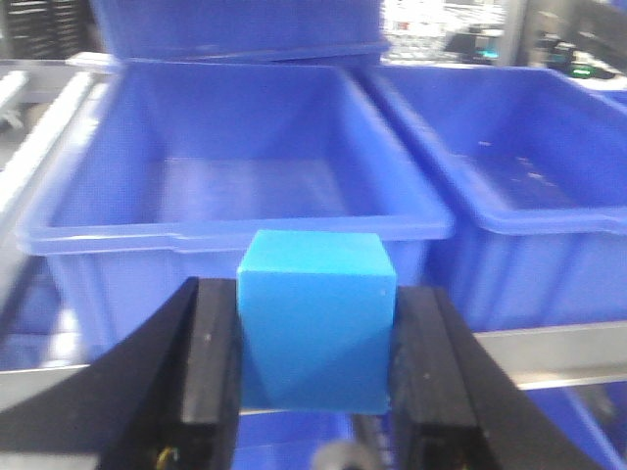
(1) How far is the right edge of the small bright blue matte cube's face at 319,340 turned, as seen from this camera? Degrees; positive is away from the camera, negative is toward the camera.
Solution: 3
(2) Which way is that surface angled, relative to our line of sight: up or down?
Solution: down
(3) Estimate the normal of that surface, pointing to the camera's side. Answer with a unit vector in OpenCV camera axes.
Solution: [0.03, 0.41, -0.91]
